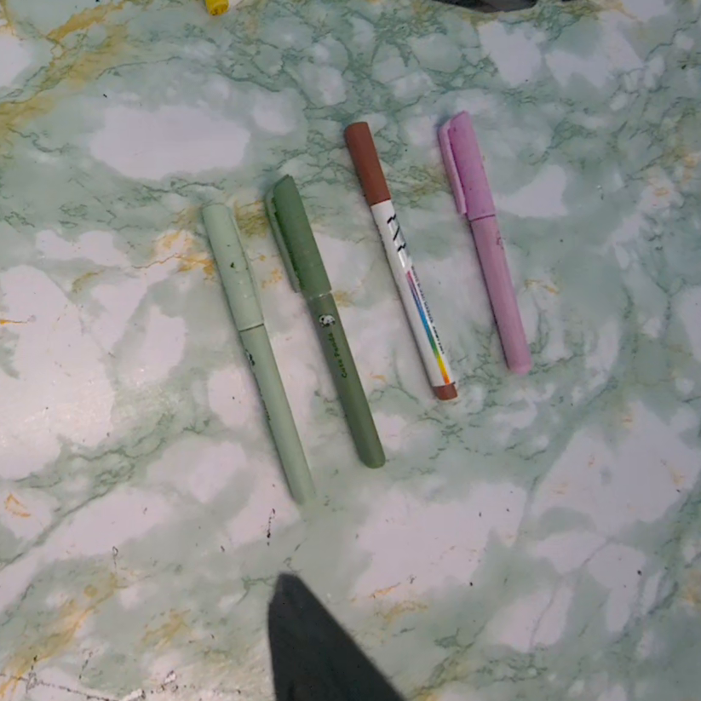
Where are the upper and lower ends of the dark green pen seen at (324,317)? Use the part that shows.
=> (275,180) and (378,467)
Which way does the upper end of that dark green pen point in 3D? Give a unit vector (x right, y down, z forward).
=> x=-0.31, y=-0.94, z=-0.16
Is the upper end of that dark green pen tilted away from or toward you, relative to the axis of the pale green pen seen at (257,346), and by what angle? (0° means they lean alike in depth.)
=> 0°
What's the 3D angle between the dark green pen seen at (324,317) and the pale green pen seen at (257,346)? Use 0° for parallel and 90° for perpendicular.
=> 2°
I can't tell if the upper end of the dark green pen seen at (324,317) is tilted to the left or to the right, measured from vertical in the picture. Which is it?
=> Left
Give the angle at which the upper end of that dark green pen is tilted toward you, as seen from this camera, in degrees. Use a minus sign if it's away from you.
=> 6
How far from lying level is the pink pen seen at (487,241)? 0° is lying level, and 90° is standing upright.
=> 1°
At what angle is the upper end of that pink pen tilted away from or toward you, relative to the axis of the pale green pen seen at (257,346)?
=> 6° away
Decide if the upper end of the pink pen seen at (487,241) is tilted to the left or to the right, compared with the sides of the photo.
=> Left
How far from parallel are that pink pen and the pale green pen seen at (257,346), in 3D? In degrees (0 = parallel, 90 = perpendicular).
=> 7°
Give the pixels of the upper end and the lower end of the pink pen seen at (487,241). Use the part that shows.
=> (452,115) and (524,373)
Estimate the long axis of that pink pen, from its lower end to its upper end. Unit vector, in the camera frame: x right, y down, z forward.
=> x=-0.21, y=-0.98, z=-0.07
